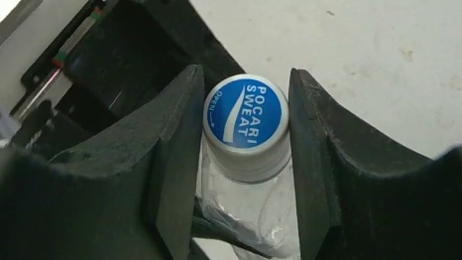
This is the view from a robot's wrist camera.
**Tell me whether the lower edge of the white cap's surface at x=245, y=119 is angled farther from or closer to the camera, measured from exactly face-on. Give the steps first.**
Normal (right, down, forward): [-0.04, -0.31, -0.95]
Result: closer

